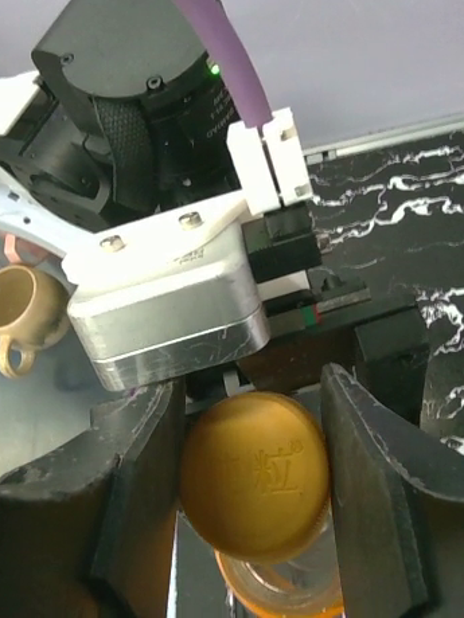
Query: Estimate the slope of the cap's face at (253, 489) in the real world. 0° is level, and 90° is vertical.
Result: 17°
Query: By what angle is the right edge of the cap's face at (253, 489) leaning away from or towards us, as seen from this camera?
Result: towards by 7°
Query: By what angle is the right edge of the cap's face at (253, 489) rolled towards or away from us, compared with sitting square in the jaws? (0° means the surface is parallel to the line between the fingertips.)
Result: towards by 5°
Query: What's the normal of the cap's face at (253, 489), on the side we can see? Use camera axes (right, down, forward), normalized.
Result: [-0.15, -0.19, -0.97]
